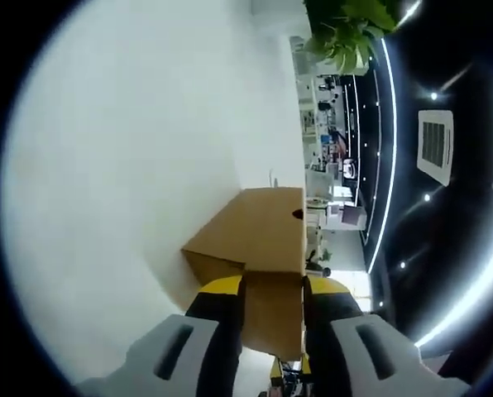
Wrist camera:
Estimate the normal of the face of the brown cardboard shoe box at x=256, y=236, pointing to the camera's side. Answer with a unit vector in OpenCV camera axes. (-0.24, -0.91, -0.35)
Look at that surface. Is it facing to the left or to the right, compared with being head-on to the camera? Left
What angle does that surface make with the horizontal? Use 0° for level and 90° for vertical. 86 deg
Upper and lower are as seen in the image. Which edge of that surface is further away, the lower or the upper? Upper
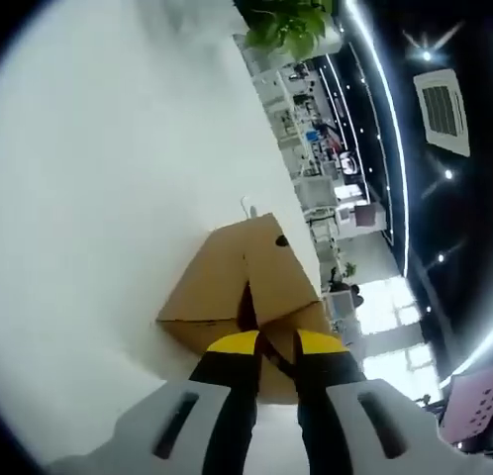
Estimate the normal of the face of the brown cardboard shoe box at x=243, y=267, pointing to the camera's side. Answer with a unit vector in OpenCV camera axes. (-0.45, -0.79, -0.40)
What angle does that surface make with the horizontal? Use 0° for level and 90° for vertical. 87 deg
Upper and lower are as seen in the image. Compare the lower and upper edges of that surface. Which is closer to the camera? Lower
